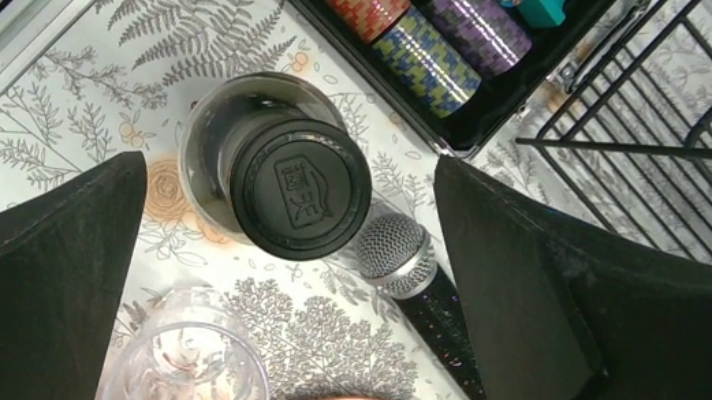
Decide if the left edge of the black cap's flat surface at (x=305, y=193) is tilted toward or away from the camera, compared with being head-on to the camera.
Toward
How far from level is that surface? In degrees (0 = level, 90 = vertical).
10°
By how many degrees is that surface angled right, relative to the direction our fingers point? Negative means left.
14
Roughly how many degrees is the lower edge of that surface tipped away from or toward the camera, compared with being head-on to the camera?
Away by 18°
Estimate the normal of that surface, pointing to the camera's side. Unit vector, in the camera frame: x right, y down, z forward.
[0.28, 0.32, -0.91]
